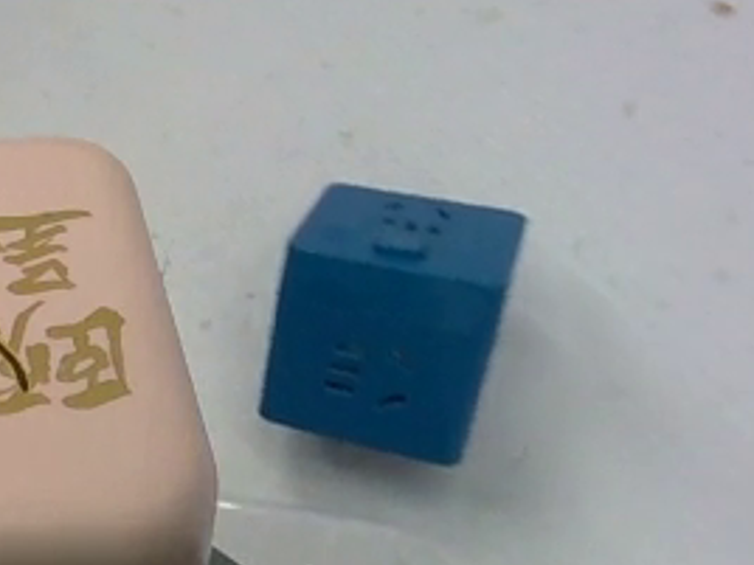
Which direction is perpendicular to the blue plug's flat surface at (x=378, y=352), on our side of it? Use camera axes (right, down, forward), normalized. x=-0.16, y=0.35, z=-0.92
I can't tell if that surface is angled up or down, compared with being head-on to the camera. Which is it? Down
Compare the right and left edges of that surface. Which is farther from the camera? Left
